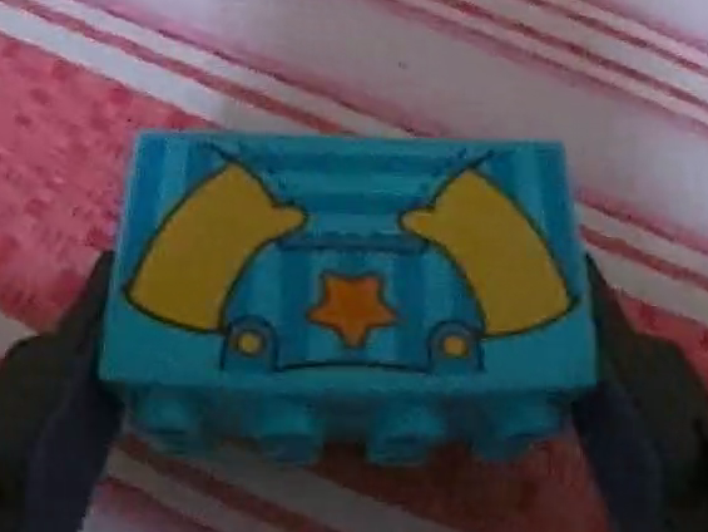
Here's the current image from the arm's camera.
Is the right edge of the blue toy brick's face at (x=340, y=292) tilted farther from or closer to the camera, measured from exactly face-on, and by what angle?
2 degrees farther
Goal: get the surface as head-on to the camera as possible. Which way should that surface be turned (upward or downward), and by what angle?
Turn it 21 degrees down
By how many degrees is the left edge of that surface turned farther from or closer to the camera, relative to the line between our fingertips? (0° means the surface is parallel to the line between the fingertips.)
1 degree closer
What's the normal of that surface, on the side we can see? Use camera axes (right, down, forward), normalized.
[0.04, -0.40, -0.92]
